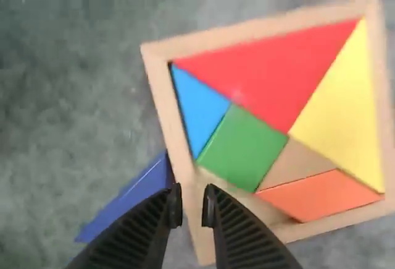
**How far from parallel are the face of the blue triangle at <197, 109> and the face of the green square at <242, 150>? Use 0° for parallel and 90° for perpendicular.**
1°

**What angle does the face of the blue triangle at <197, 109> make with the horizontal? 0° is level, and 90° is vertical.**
4°

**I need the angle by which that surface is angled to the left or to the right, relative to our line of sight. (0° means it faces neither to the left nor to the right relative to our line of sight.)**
5° to the right

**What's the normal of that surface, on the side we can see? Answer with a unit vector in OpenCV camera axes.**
[0.09, 0.17, -0.98]

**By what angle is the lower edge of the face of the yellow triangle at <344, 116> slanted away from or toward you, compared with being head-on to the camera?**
6° away from me

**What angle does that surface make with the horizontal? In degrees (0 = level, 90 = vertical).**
3°

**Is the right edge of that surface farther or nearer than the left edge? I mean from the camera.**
Farther

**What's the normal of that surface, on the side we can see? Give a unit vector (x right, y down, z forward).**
[0.09, 0.14, -0.99]

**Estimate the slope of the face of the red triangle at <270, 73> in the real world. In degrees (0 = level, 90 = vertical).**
4°

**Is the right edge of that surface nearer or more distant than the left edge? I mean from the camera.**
More distant

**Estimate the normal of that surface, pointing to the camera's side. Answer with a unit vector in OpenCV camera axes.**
[0.10, 0.15, -0.98]

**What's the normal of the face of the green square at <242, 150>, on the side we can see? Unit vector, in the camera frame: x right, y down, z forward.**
[0.10, 0.15, -0.98]

